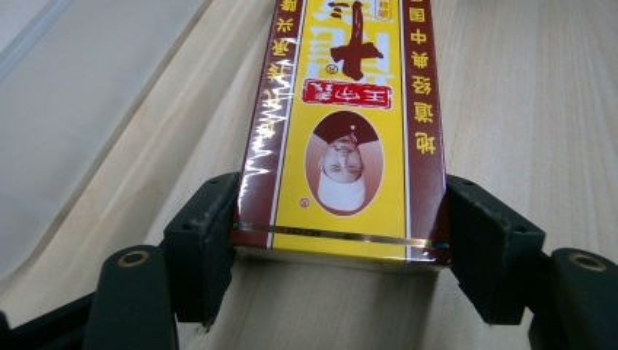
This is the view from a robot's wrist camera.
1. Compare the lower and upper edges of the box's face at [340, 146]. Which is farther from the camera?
Upper
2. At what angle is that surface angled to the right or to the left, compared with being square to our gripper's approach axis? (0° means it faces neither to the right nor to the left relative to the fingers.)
0°
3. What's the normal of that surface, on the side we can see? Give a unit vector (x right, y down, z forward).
[0.00, -0.35, -0.94]
